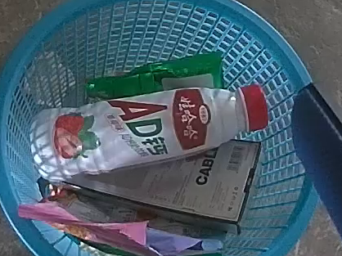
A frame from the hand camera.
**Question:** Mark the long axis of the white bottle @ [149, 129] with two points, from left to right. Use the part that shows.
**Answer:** [31, 149] and [266, 101]

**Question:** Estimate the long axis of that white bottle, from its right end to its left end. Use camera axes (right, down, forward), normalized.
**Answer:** (-0.98, 0.20, -0.04)

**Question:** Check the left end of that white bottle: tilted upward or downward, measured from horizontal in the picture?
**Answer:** Down.

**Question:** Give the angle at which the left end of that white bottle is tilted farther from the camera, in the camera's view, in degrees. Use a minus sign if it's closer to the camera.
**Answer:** 0

